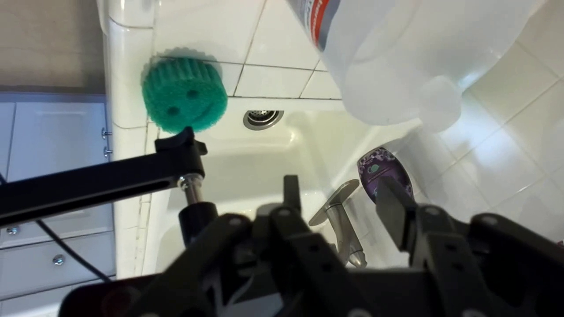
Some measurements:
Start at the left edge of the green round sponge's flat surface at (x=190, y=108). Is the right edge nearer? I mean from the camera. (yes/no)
No

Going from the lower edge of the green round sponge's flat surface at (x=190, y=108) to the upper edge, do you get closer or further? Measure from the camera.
Closer

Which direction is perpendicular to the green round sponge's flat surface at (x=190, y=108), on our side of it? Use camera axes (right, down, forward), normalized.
[0.38, 0.76, -0.53]

